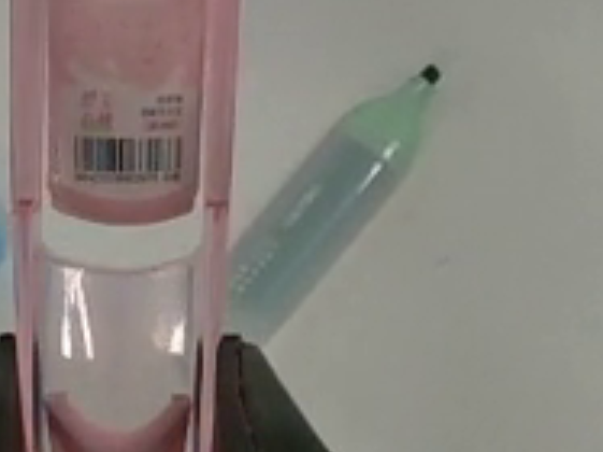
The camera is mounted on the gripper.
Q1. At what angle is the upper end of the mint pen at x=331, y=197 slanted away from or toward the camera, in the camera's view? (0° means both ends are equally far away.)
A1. Away from the camera by 7 deg.

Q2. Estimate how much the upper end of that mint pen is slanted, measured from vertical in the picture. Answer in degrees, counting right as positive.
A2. 40

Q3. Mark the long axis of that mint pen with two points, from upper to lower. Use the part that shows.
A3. x=438, y=69 and x=226, y=323

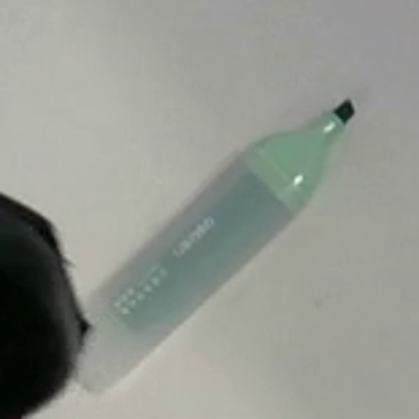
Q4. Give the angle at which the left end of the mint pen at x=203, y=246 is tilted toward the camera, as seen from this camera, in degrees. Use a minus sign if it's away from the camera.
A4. -2

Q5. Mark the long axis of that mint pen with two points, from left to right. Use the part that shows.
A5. x=67, y=372 and x=354, y=105

